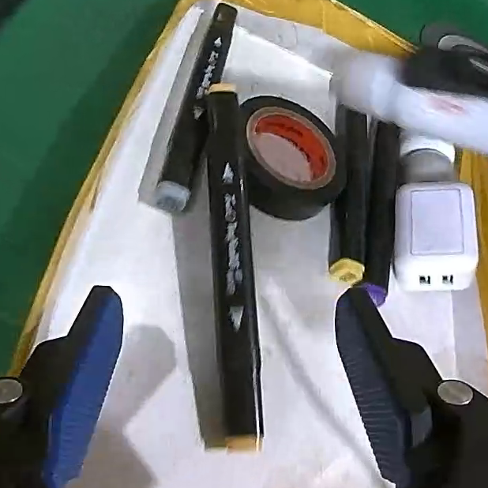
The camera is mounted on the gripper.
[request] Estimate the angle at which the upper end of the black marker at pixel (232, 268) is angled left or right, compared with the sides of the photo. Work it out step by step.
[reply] Ends: upper (219, 84); lower (245, 451)
Result: 4° left
